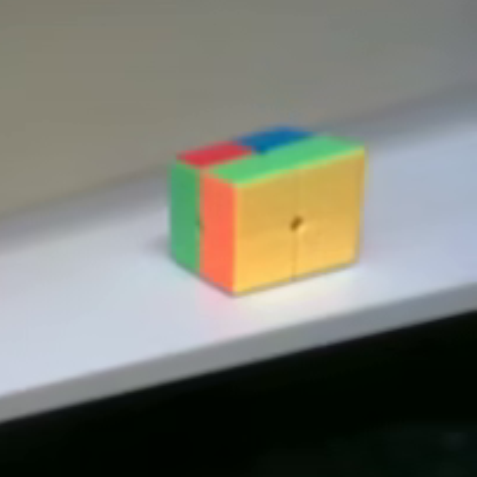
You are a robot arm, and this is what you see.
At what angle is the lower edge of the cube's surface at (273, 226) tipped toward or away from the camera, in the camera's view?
Away by 23 degrees.
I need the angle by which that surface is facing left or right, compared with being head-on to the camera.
Right by 34 degrees.
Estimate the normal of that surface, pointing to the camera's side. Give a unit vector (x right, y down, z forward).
x=0.51, y=0.34, z=-0.79
